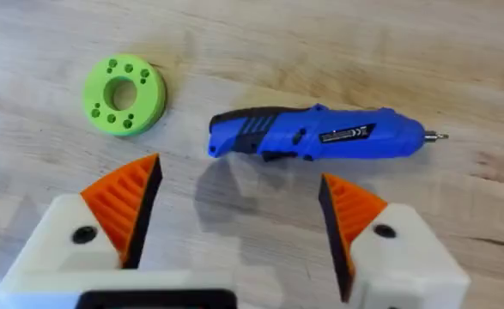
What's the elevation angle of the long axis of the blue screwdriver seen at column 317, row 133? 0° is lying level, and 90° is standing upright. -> 3 deg
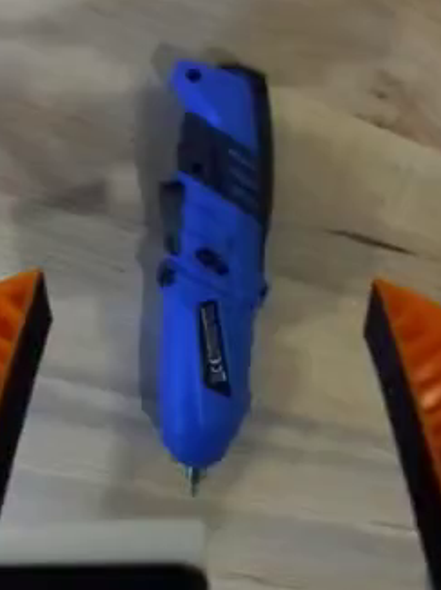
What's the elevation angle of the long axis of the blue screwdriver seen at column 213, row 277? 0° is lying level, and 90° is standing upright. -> 4 deg
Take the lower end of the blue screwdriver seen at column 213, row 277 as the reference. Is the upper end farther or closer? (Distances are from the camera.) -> closer
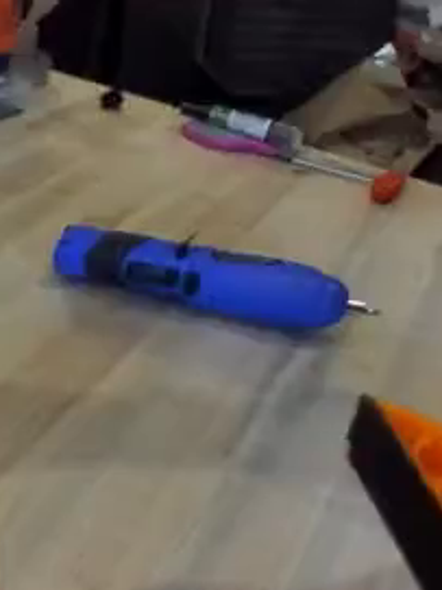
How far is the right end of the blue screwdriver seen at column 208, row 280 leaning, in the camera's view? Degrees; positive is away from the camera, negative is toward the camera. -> 1
